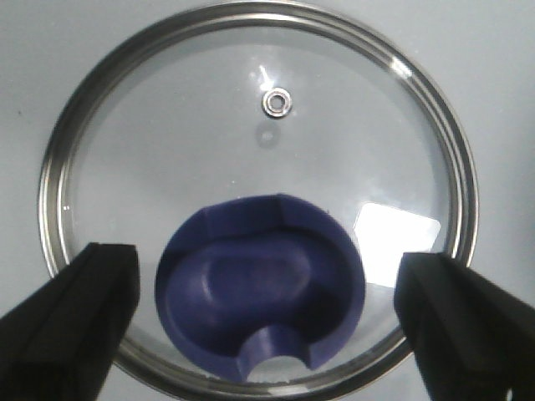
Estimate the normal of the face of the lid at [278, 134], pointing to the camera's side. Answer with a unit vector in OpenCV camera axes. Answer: [0.03, 0.30, -0.95]
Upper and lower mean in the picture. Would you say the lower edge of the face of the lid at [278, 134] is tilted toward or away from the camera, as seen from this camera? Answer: Away from the camera
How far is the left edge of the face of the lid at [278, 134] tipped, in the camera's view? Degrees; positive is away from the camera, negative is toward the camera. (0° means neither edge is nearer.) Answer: -3
